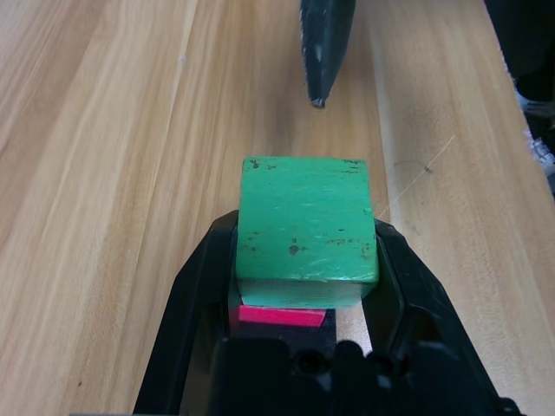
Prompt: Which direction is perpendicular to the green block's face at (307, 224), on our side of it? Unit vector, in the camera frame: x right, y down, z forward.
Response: [-0.01, -0.47, -0.88]

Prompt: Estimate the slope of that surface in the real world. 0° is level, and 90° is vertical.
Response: 3°.

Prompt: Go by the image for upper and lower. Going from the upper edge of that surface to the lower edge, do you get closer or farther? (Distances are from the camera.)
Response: Closer.

